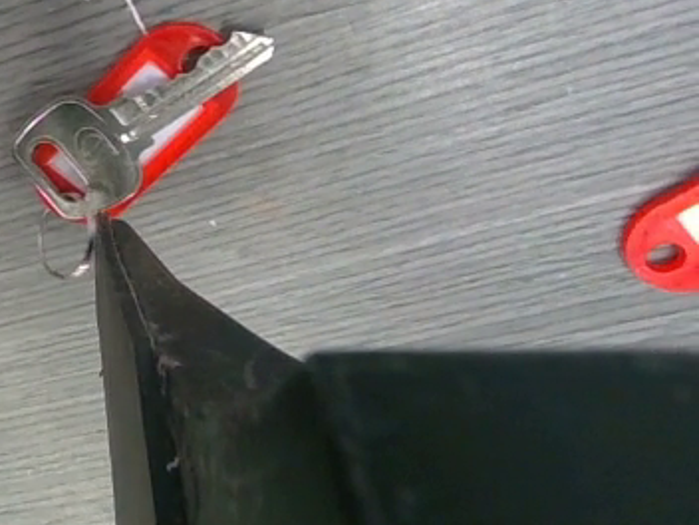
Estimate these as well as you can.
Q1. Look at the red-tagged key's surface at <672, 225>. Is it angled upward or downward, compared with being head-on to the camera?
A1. down

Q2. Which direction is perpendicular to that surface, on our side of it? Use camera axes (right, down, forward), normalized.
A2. [0.06, 0.55, -0.83]

